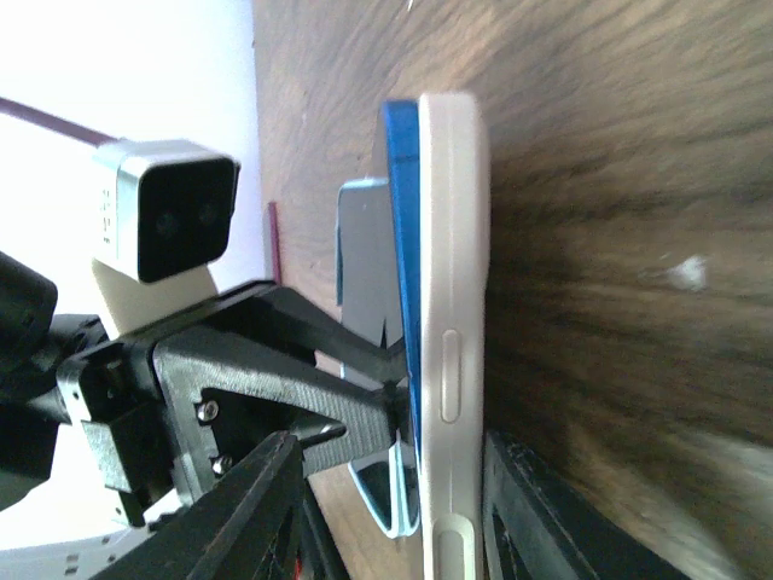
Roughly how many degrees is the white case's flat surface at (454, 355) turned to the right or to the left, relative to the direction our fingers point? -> To the left by 3 degrees
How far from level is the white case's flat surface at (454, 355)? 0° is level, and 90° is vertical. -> 66 degrees
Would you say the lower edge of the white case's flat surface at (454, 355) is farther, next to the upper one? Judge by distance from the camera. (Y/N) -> Y
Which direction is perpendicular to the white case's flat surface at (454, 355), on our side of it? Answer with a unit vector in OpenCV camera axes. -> [-0.06, 0.13, -0.99]
